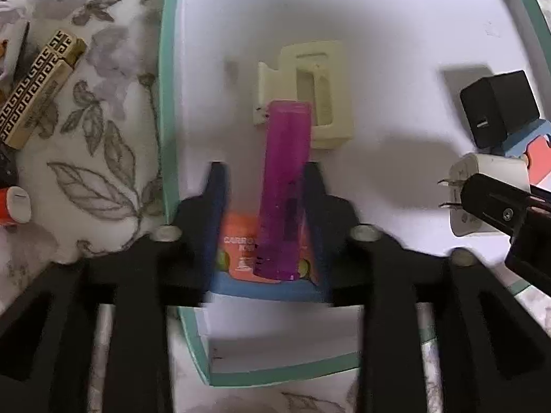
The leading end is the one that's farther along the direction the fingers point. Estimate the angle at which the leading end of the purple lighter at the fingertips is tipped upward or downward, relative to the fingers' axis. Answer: 56 deg up.
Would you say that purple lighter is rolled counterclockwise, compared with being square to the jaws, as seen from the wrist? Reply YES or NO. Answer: NO
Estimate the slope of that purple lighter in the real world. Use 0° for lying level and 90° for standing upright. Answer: 1 deg.
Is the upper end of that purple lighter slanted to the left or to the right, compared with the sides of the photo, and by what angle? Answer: 7 deg right.
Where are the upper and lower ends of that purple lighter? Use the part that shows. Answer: x=293, y=100 and x=271, y=280
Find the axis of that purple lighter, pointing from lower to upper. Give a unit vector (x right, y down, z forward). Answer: x=0.12, y=-0.99, z=-0.02
